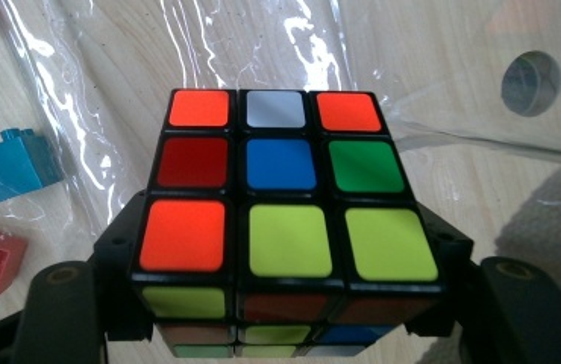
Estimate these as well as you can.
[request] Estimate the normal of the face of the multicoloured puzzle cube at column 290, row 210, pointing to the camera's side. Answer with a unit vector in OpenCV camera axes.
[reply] [0.11, -0.61, -0.79]
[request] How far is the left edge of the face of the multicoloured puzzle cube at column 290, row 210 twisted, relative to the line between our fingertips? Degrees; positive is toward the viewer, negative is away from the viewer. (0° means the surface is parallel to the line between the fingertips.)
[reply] 0
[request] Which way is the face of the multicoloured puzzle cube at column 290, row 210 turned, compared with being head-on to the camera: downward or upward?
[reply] Up
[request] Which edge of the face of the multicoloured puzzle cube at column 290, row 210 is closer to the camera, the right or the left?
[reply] Left
